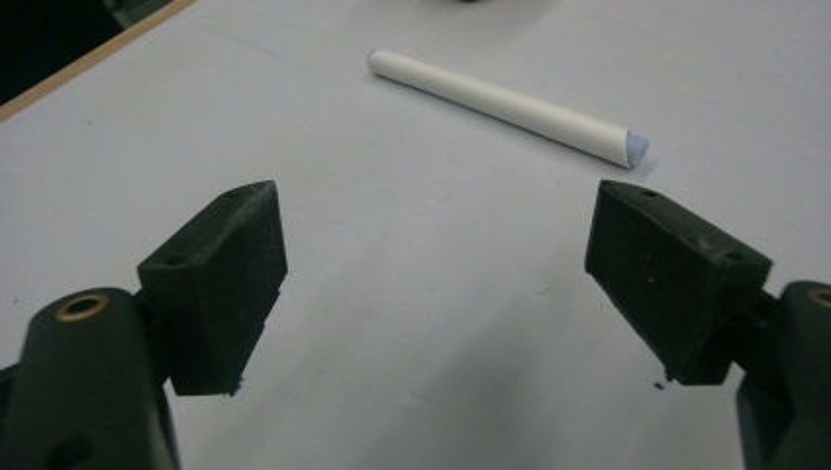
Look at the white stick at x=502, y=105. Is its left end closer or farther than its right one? Farther
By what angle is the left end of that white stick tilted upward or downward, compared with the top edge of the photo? 19° up
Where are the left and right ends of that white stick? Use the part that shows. x=367, y=58 and x=645, y=155
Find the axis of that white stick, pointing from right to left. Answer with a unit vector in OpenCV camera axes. (-0.71, -0.45, 0.54)
